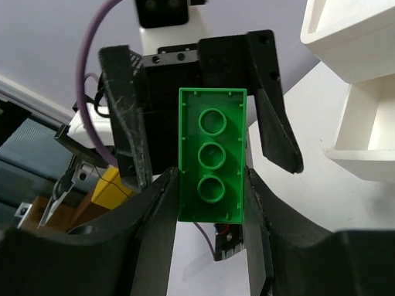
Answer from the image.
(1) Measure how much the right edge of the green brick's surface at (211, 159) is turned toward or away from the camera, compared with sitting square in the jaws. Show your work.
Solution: Normal (right, down, forward): [-0.15, 0.03, -0.99]
Line between the fingertips: [1.00, 0.01, -0.09]
Result: toward the camera by 4 degrees
